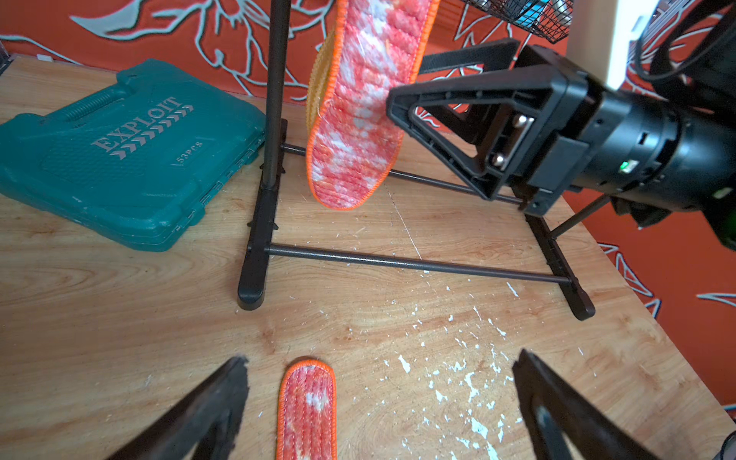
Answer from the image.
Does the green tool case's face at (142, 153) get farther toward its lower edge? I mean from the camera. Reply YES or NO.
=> NO
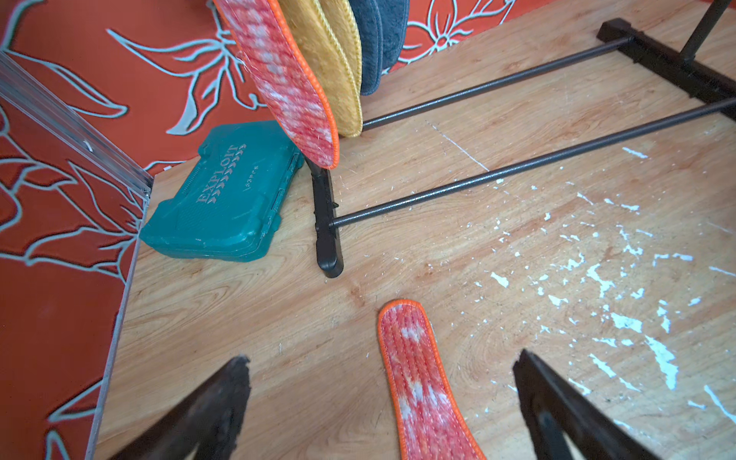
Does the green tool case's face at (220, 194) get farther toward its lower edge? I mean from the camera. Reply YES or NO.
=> NO
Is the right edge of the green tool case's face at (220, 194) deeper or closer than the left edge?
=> Closer.
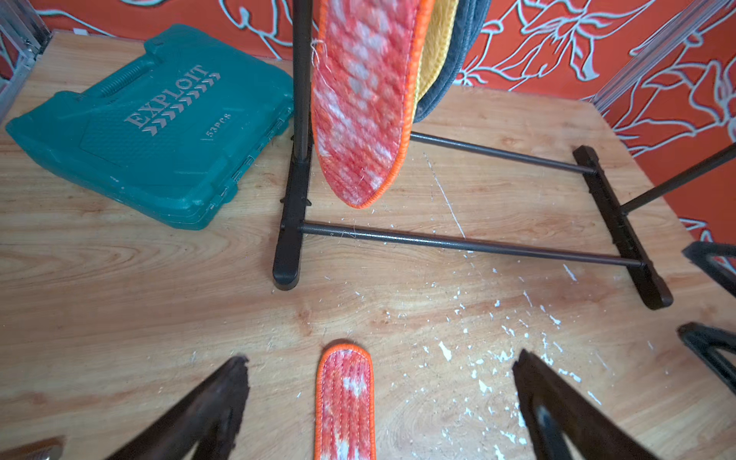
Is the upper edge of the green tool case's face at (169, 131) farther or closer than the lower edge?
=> Farther.
